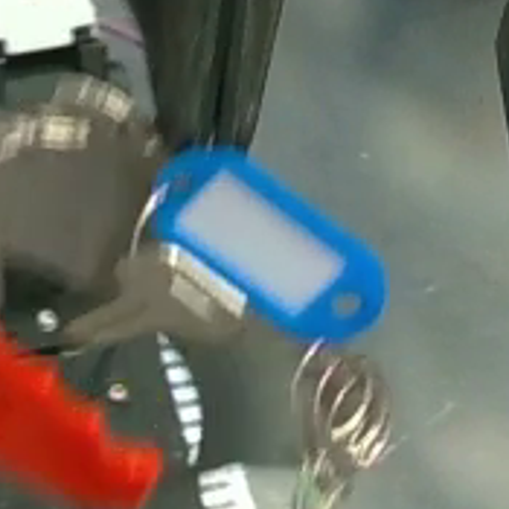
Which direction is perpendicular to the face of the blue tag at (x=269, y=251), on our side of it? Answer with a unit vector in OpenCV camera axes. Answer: [-0.04, 0.16, -0.99]
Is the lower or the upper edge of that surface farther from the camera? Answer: The lower edge.
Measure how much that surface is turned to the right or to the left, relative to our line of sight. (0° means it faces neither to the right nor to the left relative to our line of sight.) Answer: To the left by 2 degrees.
